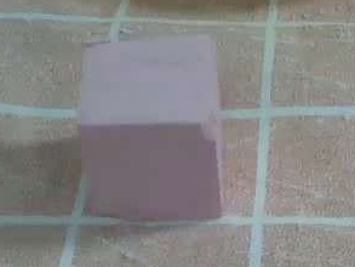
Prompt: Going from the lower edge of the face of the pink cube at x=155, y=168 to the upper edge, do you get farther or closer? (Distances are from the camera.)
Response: Closer.

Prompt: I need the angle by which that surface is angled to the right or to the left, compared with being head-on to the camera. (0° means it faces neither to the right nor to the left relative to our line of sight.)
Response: To the left by 7 deg.

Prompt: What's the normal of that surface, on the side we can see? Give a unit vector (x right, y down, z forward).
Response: x=-0.08, y=0.69, z=-0.72

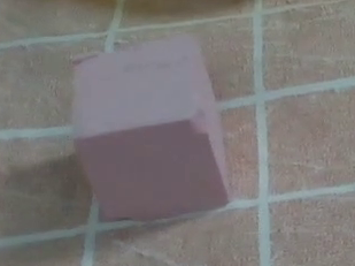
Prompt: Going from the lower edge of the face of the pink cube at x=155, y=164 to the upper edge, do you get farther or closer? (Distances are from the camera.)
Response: Closer.

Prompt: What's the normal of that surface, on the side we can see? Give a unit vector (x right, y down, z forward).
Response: x=-0.01, y=0.69, z=-0.72

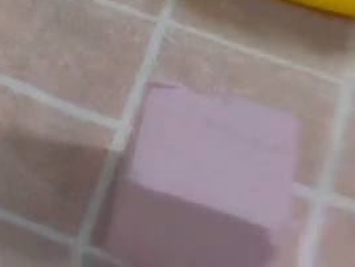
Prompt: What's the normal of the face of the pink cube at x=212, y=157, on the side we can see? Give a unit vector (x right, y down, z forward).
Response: x=0.21, y=-0.59, z=-0.78

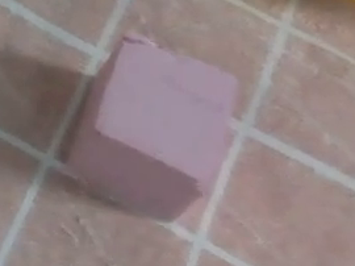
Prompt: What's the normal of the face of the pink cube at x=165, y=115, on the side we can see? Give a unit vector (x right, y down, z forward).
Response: x=0.32, y=-0.39, z=-0.87

